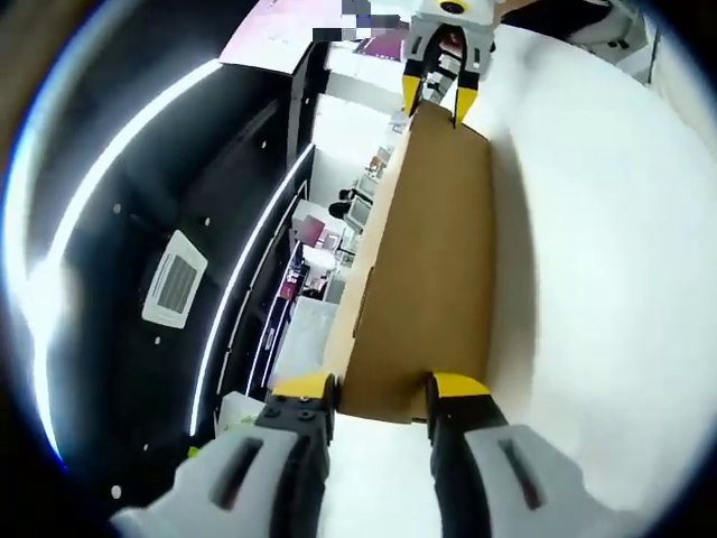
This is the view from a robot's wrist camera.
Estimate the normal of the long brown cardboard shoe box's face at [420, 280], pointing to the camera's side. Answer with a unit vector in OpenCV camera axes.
(0.30, -0.29, -0.91)

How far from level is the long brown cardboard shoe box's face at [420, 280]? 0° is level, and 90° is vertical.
85 degrees

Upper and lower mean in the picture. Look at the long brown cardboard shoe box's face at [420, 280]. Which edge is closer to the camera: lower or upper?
lower

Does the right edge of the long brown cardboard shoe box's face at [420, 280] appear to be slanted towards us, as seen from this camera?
no

